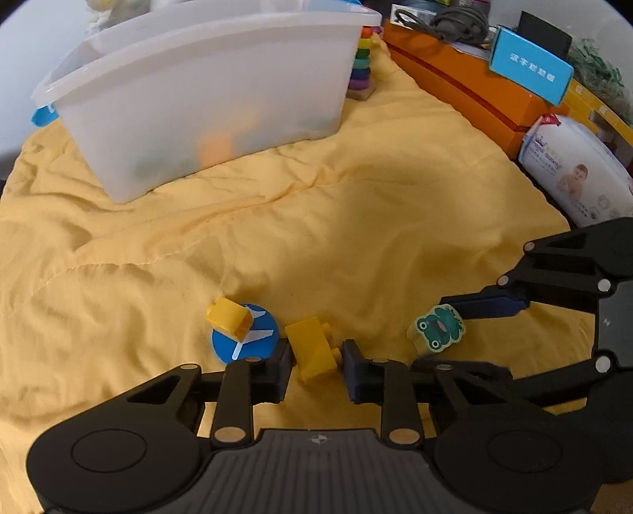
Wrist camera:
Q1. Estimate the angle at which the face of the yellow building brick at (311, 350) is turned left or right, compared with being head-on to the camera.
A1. left by 3°

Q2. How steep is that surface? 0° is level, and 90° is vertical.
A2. 6°

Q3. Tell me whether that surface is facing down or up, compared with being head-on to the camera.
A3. up

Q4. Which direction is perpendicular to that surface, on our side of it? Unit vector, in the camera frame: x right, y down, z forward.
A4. [-0.04, -0.51, -0.86]

